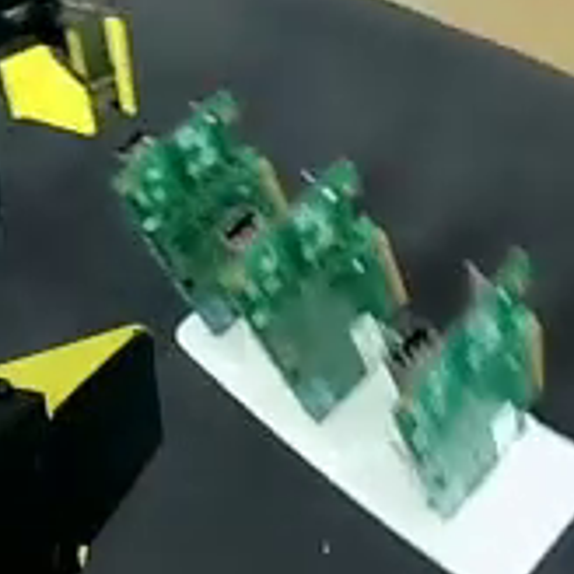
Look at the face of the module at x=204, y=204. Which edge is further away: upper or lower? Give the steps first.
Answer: Normal (right, down, forward): [0.66, 0.47, -0.59]
Result: The lower edge
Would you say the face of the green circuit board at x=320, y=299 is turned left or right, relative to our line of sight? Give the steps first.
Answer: Normal (right, down, forward): [0.62, 0.51, -0.61]
Result: Right
